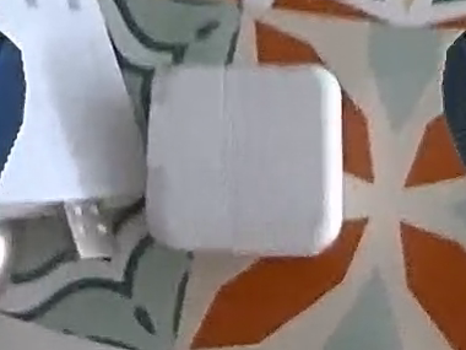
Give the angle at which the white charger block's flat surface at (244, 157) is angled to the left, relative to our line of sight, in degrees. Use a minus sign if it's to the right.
3

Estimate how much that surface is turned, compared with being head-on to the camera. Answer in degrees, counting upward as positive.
8

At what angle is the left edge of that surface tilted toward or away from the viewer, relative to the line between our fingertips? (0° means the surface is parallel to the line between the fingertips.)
away from the viewer by 4 degrees

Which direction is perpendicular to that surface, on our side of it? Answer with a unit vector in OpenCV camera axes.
(-0.06, -0.12, -0.99)

